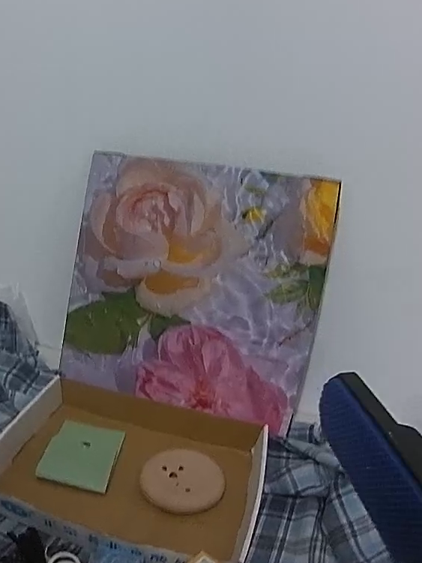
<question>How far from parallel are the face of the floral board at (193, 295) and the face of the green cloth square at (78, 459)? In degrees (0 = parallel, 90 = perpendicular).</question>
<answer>76°</answer>
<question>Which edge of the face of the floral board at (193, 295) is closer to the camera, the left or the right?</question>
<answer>right</answer>
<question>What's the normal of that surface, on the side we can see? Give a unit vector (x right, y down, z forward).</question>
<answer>x=-0.27, y=0.05, z=-0.96</answer>
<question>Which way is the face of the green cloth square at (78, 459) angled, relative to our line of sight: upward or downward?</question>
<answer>up</answer>
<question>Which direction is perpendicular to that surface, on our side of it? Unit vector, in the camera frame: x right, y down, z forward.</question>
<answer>x=0.17, y=-0.92, z=-0.35</answer>
